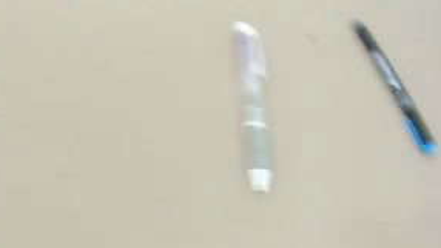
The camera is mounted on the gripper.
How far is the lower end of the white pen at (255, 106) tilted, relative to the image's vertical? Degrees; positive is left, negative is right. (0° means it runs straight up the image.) -3
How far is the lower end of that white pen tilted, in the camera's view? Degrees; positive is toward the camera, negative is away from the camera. 25
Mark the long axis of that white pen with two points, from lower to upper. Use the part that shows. (257, 192) and (248, 21)
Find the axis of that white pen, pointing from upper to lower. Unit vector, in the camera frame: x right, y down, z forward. [0.01, 0.92, -0.39]
